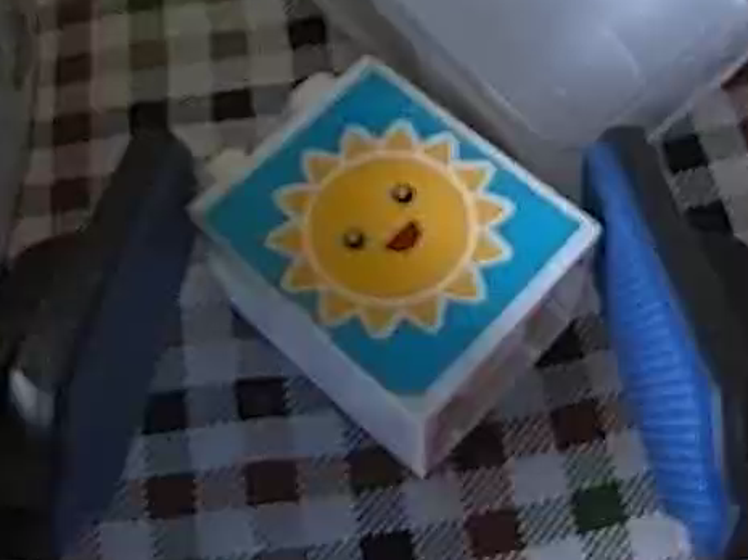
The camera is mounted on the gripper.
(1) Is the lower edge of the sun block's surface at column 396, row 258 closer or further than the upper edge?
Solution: closer
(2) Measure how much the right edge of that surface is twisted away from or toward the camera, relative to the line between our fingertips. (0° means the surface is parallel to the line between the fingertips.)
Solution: 3° toward
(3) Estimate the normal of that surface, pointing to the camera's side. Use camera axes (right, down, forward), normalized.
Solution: [-0.05, -0.36, -0.93]
